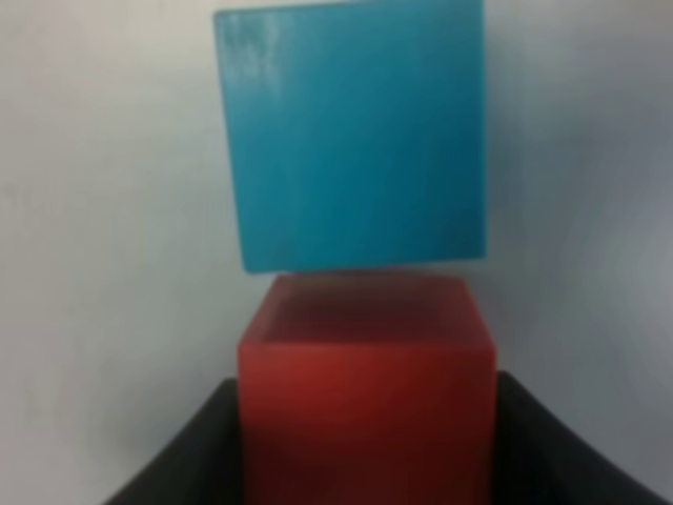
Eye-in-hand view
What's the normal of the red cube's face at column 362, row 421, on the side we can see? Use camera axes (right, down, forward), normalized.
[-0.04, 0.21, -0.98]
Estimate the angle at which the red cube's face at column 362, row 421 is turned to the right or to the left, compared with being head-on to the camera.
0°.
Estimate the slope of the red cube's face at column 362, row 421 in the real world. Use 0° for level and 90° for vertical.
6°.
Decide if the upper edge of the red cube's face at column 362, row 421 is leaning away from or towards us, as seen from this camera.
Towards us.
